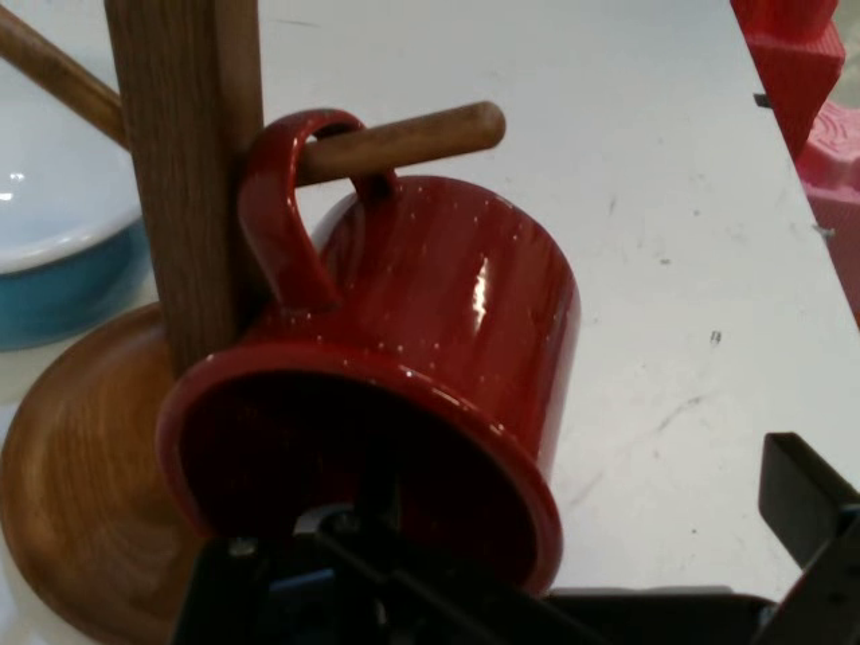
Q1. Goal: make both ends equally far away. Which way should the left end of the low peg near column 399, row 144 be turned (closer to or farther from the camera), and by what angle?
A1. turn it closer to the camera by 15°

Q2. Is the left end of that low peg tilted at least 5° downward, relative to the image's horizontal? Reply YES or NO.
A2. YES

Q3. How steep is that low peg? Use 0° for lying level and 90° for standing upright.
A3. 25°

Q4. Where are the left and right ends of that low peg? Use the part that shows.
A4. column 293, row 169 and column 505, row 119

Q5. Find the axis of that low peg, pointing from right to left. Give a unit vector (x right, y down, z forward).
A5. [-0.95, 0.17, 0.26]

